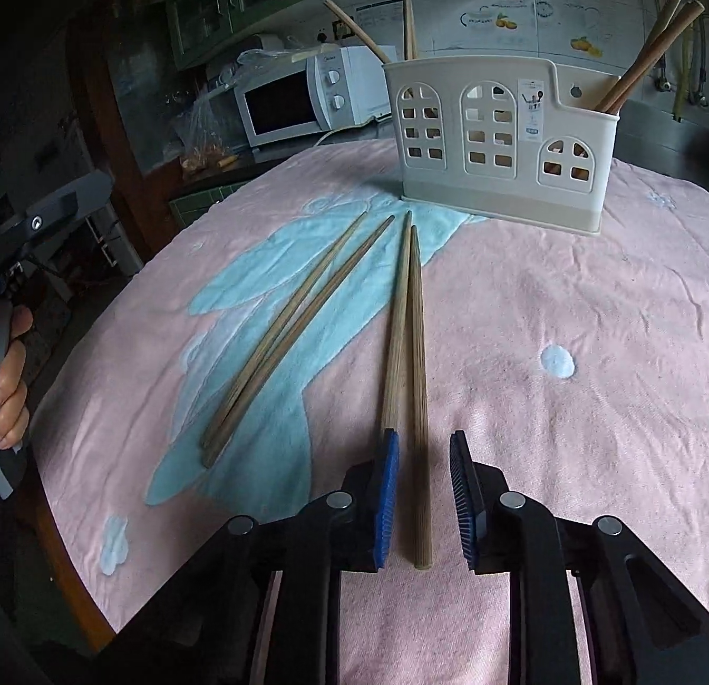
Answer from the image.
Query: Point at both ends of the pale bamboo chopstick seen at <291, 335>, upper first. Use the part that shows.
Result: <394, 216> and <204, 465>
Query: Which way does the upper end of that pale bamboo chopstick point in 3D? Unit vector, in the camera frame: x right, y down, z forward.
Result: (0.49, -0.74, 0.47)
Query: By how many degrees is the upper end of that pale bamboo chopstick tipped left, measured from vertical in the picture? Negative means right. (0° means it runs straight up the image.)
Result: -37
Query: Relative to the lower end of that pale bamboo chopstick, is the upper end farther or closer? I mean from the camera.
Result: Farther.
